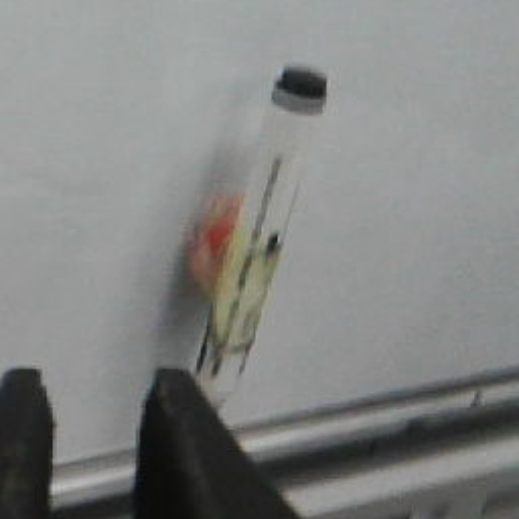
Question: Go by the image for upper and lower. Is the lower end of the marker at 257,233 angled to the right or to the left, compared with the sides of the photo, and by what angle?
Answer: To the left by 16°

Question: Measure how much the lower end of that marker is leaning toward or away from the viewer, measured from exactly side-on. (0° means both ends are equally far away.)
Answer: Away from the viewer by 29°

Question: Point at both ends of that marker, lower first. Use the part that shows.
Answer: 209,402 and 305,67

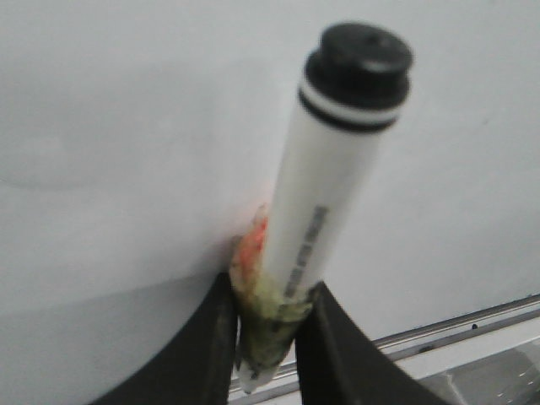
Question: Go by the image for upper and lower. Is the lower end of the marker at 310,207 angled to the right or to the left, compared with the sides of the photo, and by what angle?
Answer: To the left by 20°

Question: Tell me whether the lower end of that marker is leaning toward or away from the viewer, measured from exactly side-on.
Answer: Away from the viewer

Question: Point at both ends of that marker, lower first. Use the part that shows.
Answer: 244,390 and 375,27

